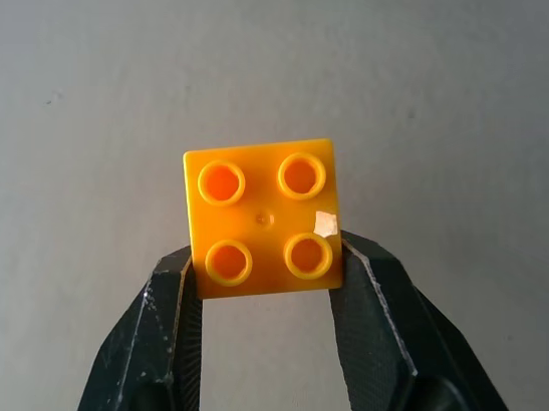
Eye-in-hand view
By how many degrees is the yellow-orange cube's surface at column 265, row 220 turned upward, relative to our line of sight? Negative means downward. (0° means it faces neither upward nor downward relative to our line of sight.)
6
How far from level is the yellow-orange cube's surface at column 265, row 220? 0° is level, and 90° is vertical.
7°
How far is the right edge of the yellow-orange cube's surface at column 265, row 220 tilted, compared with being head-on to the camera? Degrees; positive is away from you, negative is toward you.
4
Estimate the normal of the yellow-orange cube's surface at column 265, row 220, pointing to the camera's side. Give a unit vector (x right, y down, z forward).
[0.09, -0.13, -0.99]
